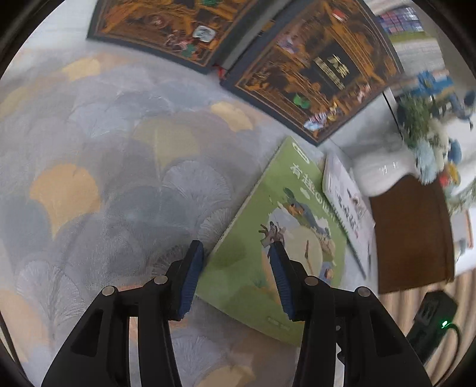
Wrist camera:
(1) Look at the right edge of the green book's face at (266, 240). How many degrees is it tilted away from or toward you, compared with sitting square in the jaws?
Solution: 31° away
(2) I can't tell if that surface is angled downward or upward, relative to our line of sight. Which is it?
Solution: Up
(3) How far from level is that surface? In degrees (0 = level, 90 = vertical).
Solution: 2°
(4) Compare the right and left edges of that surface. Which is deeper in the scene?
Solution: Right
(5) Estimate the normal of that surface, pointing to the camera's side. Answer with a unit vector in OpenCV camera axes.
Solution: [0.53, -0.36, -0.77]
